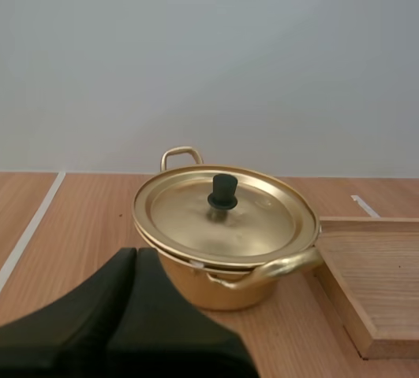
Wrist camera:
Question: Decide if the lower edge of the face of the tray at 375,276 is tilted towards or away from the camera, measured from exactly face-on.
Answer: Towards

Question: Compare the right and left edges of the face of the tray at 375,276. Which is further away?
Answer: Right

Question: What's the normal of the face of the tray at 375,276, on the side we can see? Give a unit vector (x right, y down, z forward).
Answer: [0.08, -0.86, -0.50]

